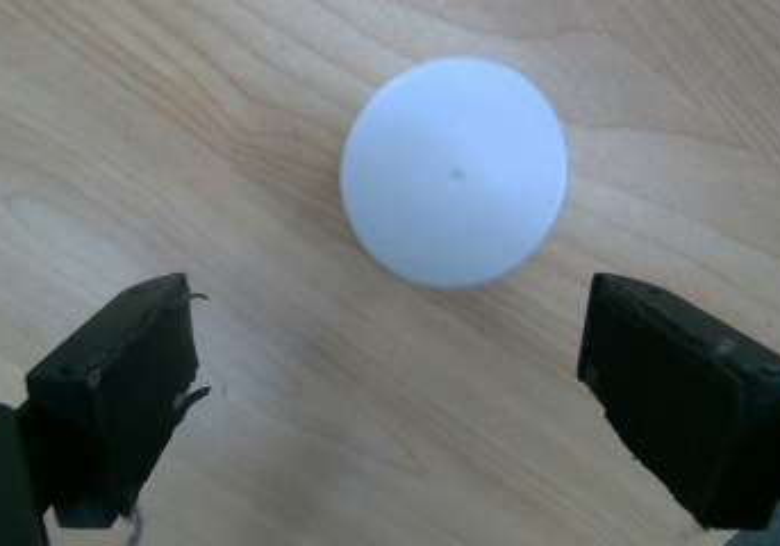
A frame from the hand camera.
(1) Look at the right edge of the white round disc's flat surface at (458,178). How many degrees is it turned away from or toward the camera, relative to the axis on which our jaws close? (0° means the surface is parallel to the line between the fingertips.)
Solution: Toward by 2°.
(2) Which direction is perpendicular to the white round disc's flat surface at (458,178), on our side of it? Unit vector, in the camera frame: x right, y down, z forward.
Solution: [0.06, 0.24, -0.97]
